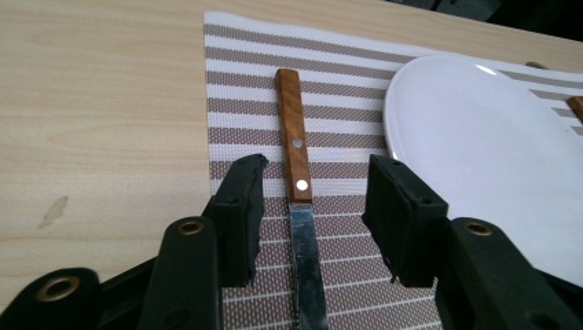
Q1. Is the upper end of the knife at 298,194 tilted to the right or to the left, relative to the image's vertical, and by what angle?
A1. to the left by 6°

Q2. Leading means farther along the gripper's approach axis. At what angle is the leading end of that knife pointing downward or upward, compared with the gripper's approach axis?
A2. upward by 47°

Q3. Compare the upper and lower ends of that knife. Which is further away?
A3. the upper end

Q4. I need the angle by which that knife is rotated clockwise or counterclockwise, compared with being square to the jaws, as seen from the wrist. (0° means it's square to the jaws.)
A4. counterclockwise by 7°

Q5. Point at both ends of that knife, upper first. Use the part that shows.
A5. 285,68 and 313,329

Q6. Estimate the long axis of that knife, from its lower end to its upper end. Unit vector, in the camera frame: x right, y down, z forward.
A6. (-0.09, -0.90, 0.43)

